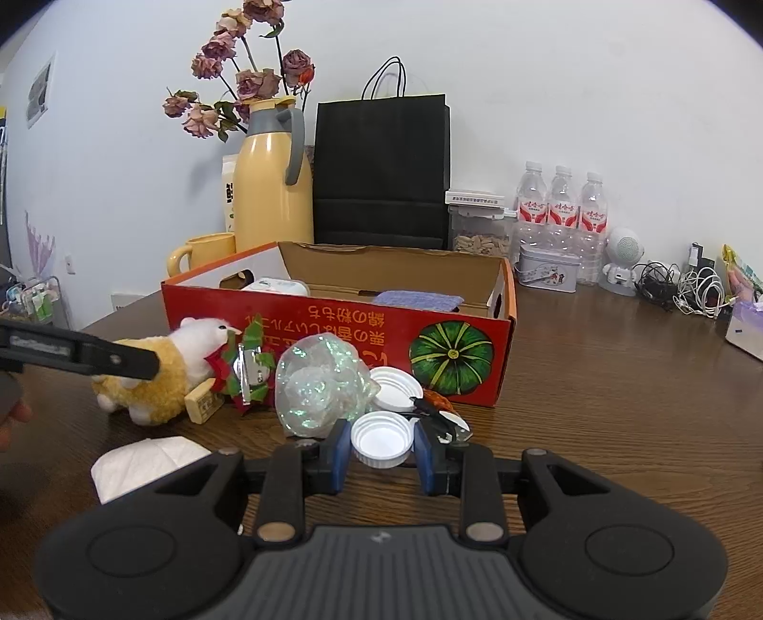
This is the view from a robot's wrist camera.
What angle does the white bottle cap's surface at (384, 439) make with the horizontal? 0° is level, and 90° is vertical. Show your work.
Normal (right, down, forward): x=0.03, y=-0.81, z=-0.59
Up: x=0.01, y=-0.94, z=-0.34
Result: 16 degrees

